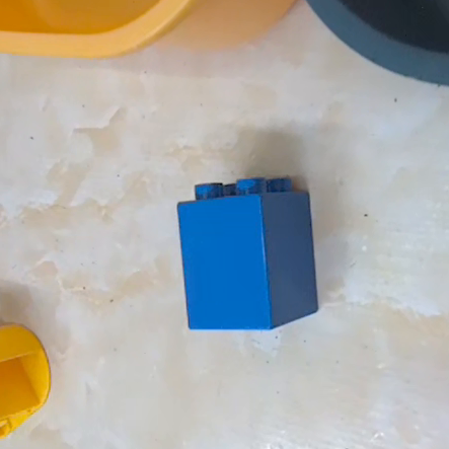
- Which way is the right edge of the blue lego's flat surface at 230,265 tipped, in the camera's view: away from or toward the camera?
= toward
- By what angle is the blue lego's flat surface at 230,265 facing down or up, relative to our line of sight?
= down by 7°
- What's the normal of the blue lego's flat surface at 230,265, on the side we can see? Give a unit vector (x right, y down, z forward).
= [-0.54, 0.06, -0.84]
